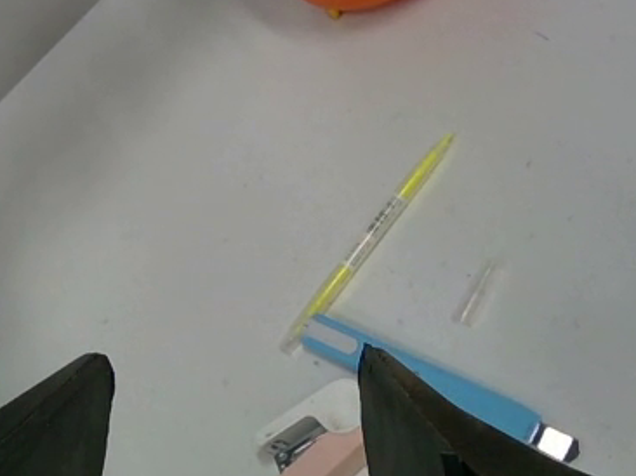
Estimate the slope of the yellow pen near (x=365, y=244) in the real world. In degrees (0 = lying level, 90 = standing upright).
1°
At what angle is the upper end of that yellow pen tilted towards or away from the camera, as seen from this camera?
away by 7°
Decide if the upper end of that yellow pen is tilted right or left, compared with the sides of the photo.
right
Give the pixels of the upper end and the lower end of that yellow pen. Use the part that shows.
(x=452, y=134) and (x=282, y=350)
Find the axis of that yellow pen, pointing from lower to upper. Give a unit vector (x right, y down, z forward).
(0.62, -0.78, 0.09)
